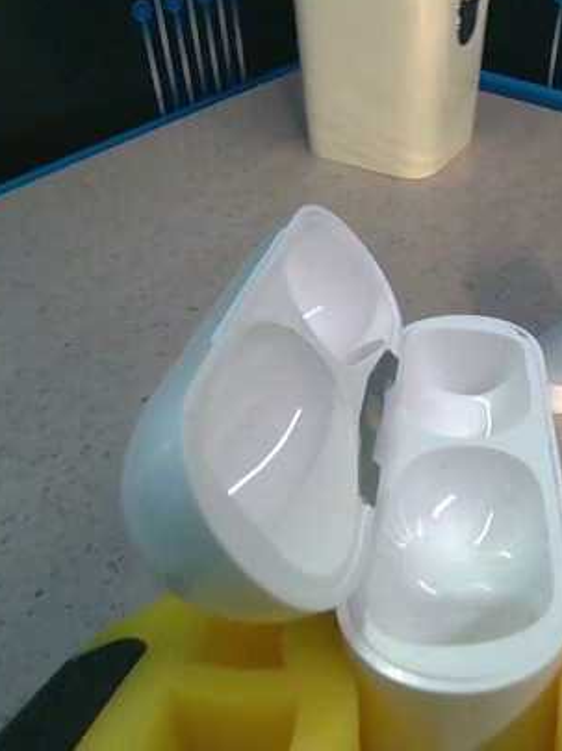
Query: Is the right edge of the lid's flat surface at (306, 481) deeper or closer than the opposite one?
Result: Deeper.
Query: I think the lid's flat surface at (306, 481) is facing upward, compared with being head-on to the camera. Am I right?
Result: Yes.
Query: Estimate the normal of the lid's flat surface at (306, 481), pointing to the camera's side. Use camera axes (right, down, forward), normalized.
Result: (0.72, -0.52, -0.46)
